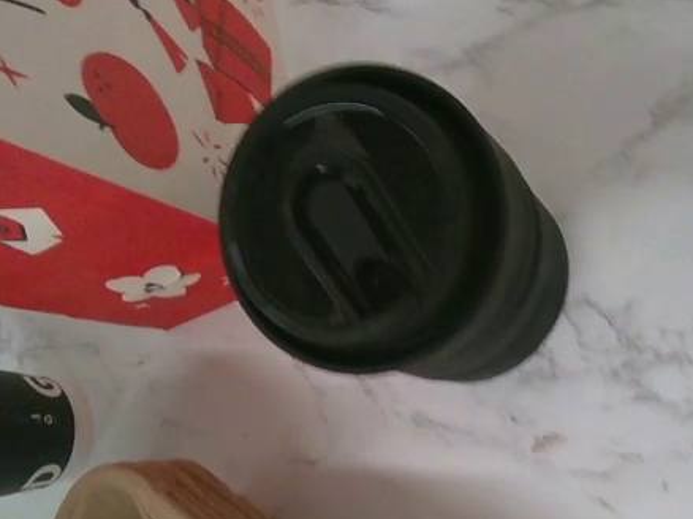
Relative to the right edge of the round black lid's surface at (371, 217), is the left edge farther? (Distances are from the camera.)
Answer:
yes
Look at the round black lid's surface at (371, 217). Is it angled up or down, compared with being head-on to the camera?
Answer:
up
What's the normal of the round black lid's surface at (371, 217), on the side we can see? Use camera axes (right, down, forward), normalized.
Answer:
[-0.41, -0.14, -0.90]
